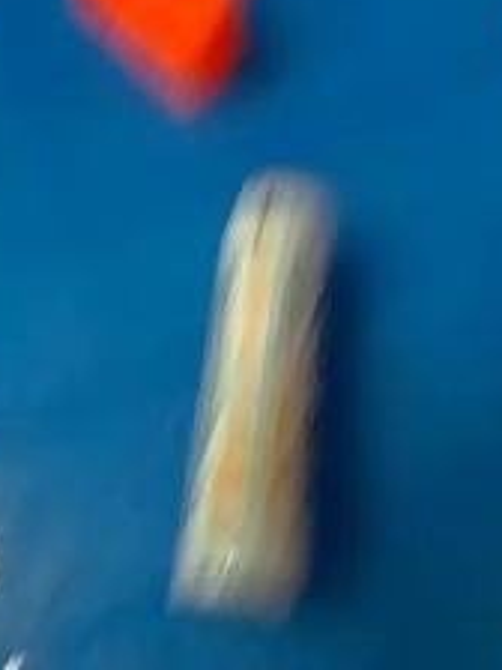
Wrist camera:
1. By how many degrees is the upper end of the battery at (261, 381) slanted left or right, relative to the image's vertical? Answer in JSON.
{"direction": "right", "degrees": 5}
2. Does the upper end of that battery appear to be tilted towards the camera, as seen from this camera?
no
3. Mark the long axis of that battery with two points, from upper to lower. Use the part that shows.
(278, 170) and (243, 616)
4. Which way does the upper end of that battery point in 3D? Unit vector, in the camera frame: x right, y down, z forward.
(0.09, -0.94, 0.33)
